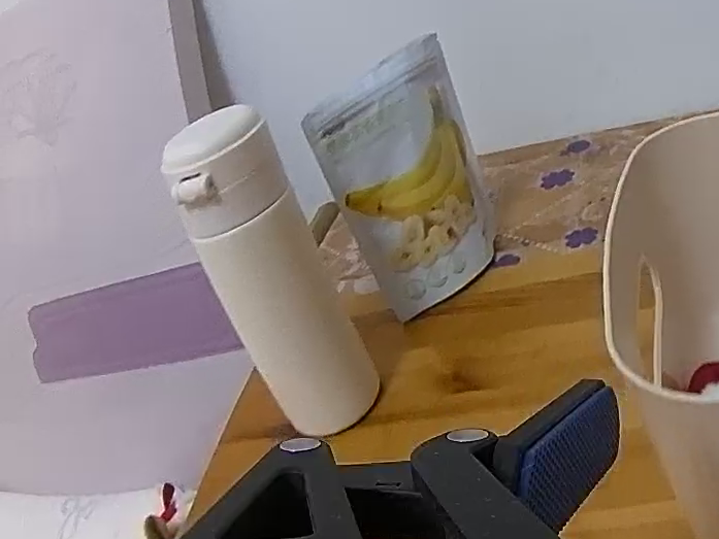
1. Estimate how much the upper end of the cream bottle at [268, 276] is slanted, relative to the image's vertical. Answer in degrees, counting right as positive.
-26
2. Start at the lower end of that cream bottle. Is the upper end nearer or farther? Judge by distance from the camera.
Nearer.
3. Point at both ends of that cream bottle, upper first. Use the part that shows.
[201, 117] and [350, 427]
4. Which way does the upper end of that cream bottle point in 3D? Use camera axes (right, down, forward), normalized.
(-0.37, -0.81, -0.46)
